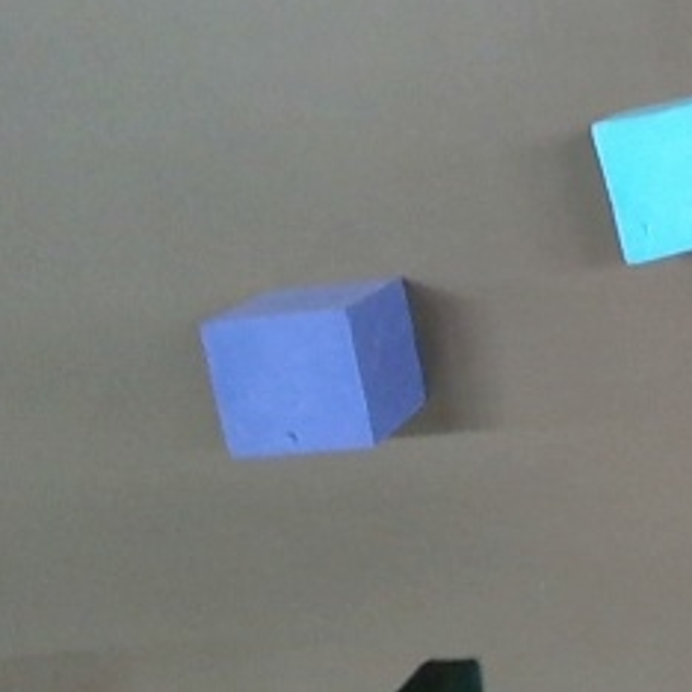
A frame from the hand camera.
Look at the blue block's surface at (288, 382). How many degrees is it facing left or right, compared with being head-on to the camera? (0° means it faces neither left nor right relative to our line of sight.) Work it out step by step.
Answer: Normal (right, down, forward): (-0.41, 0.24, -0.88)
Result: left by 27°
